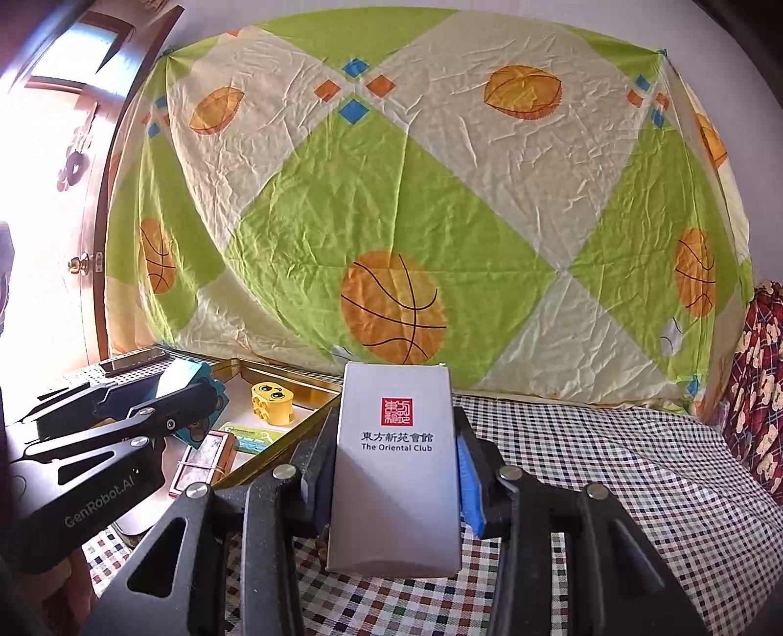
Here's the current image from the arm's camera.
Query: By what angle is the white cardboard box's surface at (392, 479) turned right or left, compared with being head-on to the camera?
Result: Right by 1 degree.
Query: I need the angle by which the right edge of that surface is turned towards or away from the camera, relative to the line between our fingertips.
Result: Away from the camera by 1 degree.
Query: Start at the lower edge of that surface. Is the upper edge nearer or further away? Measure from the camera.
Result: Further away.
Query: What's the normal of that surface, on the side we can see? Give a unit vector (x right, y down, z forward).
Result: [0.01, -0.65, -0.76]
